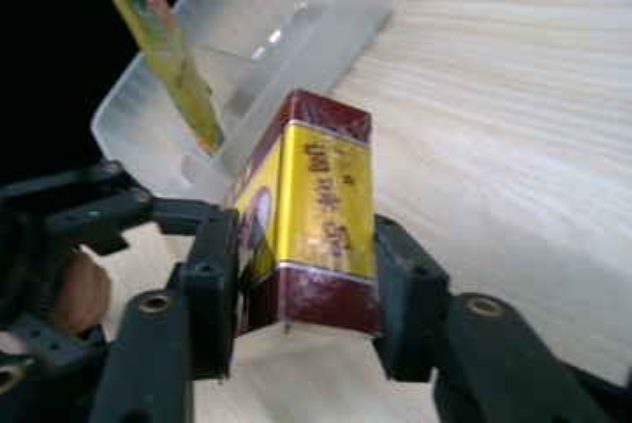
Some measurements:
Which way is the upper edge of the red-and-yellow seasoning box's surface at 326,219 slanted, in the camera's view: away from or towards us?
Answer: Away from us.
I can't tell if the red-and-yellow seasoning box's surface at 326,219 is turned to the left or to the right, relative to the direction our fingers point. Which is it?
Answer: To the right.
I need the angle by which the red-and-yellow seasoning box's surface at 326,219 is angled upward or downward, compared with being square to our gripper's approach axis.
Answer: Upward by 41 deg.
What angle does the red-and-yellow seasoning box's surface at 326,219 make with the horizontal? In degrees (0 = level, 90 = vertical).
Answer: 56 deg.
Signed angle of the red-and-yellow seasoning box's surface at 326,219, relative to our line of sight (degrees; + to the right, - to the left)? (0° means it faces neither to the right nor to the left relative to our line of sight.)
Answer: 28
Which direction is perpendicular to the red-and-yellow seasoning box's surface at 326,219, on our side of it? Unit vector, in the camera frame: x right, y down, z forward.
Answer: x=0.41, y=-0.37, z=-0.83
